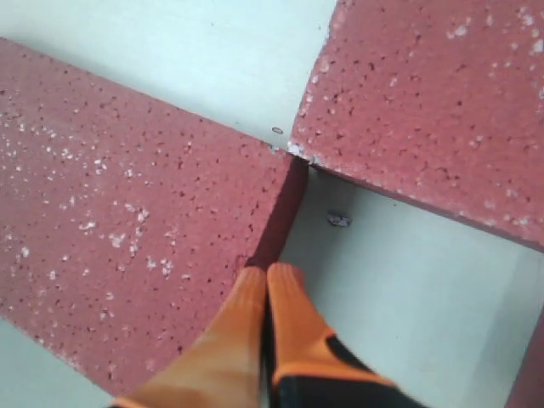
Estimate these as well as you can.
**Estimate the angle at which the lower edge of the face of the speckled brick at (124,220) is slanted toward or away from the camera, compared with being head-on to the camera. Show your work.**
Normal (right, down, forward): x=-0.28, y=-0.11, z=-0.95
Result: 5° toward

